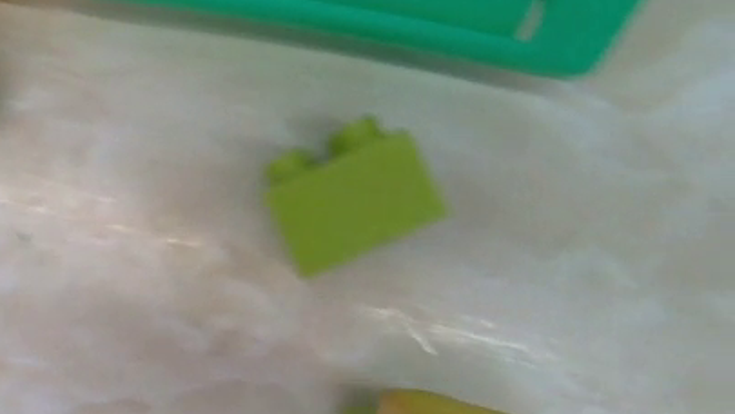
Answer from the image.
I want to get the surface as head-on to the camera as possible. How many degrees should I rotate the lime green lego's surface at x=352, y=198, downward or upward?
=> Turn it 1 deg downward.
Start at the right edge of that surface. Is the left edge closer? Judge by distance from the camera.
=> Yes.
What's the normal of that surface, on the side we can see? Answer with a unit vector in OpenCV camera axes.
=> [0.18, -0.01, -0.98]
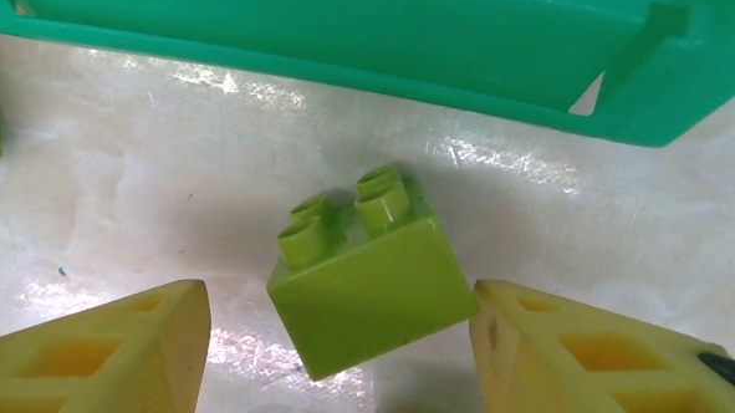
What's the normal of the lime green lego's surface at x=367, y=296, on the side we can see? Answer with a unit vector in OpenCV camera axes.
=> [0.01, 0.26, -0.97]
